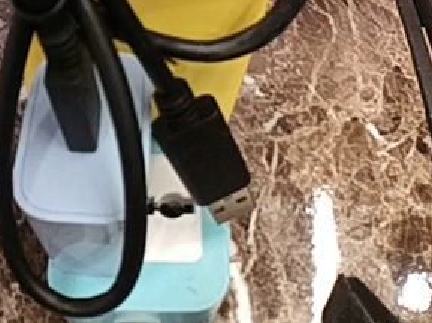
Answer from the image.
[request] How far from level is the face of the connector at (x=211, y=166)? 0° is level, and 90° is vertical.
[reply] 72°
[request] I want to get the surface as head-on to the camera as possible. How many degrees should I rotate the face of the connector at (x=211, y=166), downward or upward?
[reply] Turn it upward by 44°
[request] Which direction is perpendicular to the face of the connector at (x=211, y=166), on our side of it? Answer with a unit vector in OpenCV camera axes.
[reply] (0.30, 0.65, -0.70)
